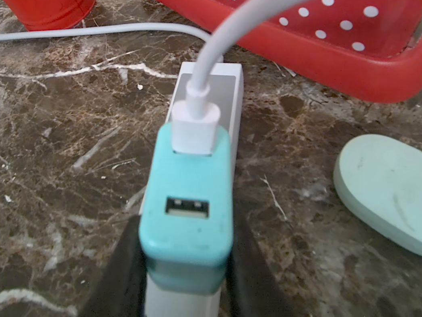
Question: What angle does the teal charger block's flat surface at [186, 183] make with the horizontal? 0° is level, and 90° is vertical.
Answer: 10 degrees.

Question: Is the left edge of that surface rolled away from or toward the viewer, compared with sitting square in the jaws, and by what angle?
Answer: 2 degrees away.

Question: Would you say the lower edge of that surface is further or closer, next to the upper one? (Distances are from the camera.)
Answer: Closer.

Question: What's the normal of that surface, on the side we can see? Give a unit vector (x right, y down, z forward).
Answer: (0.04, -0.43, -0.90)

